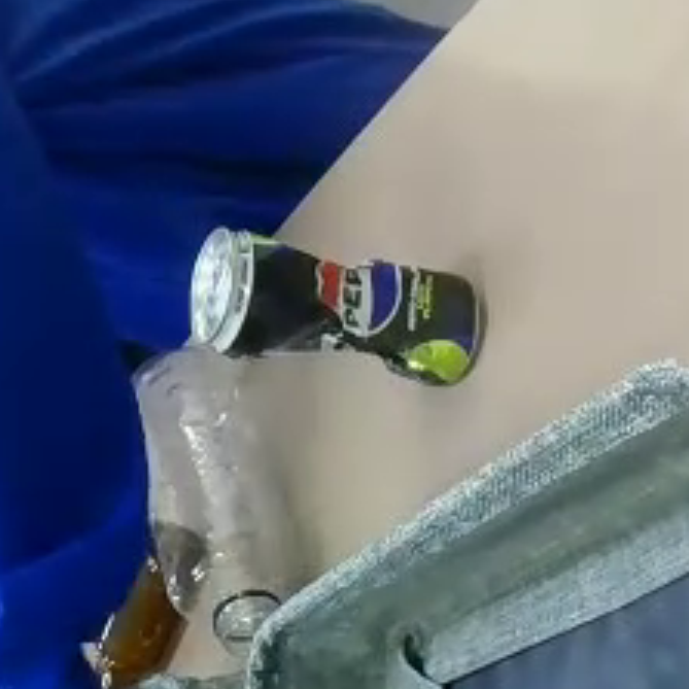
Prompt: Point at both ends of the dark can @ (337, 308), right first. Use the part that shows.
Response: (482, 334) and (191, 287)

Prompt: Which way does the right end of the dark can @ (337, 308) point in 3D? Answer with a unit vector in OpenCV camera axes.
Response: [0.89, 0.13, 0.43]

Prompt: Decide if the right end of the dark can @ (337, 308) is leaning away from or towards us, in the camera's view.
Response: Away

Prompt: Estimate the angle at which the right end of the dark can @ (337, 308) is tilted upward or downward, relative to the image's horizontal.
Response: 9 deg down

